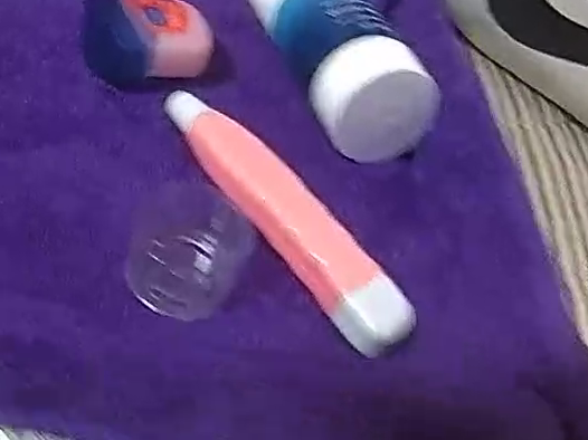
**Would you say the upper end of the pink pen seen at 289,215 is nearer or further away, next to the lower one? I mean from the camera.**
further away

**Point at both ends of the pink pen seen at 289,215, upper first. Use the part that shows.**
172,92 and 395,346

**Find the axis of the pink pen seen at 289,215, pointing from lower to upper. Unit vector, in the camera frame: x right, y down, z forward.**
x=-0.62, y=-0.68, z=0.39

